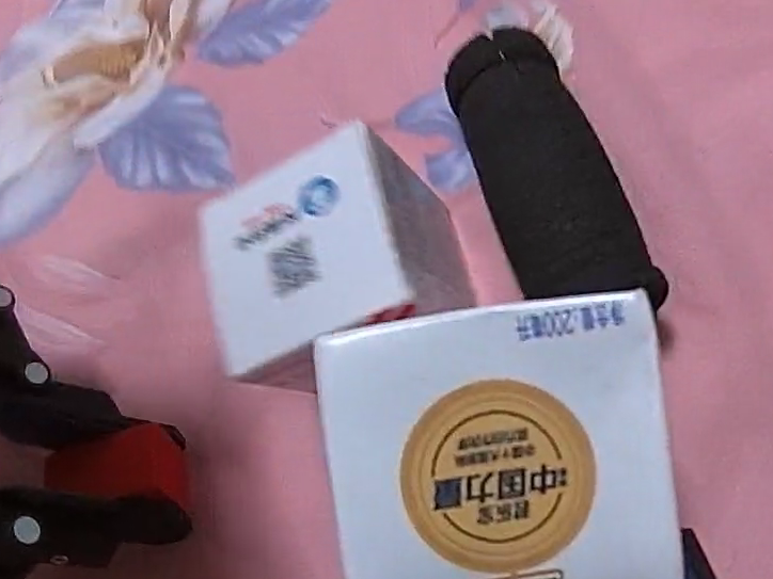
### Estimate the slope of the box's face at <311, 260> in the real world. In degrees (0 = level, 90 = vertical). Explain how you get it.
Normal (right, down, forward): [-0.38, -0.26, -0.89]
Up: [-0.30, -0.40, -0.87]
Result: 10°

